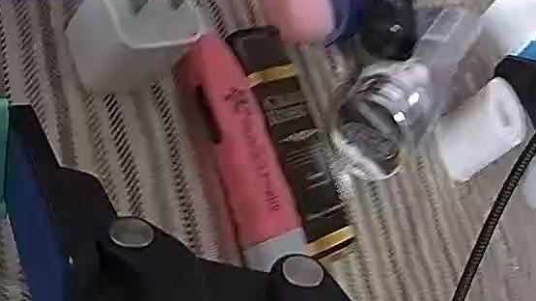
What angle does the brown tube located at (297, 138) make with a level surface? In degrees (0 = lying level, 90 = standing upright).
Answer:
1°
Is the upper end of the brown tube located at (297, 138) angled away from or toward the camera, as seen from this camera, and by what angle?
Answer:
8° away from the camera
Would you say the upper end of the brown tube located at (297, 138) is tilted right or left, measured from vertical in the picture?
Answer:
left
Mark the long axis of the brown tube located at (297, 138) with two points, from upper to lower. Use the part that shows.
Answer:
(249, 24) and (336, 255)
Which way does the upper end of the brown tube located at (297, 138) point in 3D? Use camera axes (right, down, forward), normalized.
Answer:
[-0.38, -0.91, 0.14]
